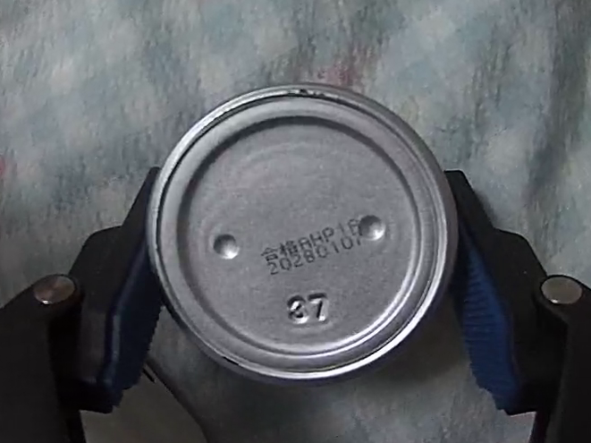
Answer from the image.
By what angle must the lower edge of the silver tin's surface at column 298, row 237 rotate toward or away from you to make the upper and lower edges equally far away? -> turn it toward me by 7°
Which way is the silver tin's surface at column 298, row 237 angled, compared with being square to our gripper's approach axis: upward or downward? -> upward
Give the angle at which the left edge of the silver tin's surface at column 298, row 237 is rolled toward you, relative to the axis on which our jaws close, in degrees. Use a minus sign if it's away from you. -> -5
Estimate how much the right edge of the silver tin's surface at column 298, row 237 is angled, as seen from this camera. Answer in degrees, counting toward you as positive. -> 6
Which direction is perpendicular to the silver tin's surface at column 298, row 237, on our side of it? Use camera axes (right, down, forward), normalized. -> (-0.11, 0.09, -0.99)
